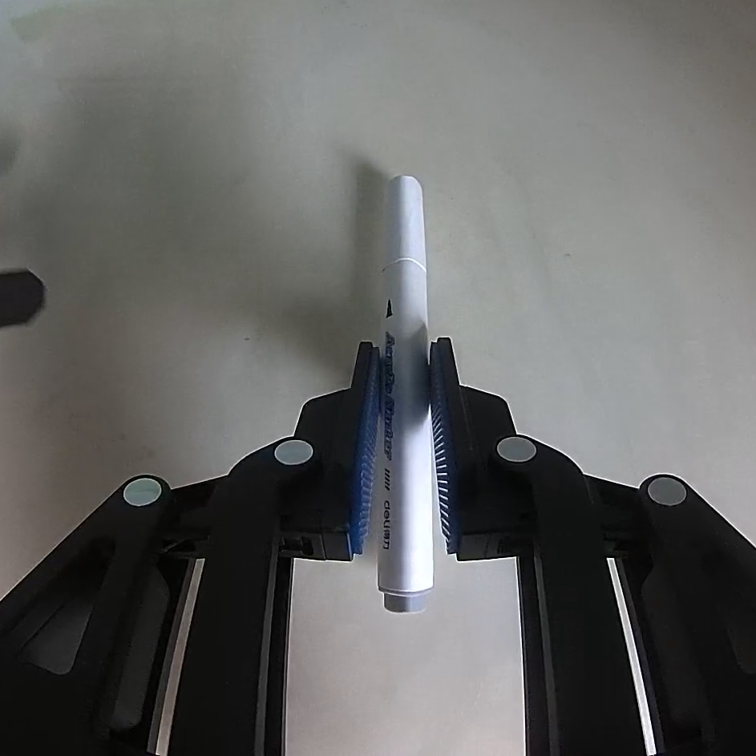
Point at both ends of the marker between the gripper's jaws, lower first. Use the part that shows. (406, 612) and (406, 175)
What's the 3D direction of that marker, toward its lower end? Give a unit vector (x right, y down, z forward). [-0.03, 0.94, -0.35]
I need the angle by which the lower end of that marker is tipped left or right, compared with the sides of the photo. 0 degrees
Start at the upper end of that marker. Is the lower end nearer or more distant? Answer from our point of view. nearer
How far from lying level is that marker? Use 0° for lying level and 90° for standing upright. 6 degrees
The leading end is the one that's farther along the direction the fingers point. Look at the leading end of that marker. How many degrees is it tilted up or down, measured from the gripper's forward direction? 38 degrees up
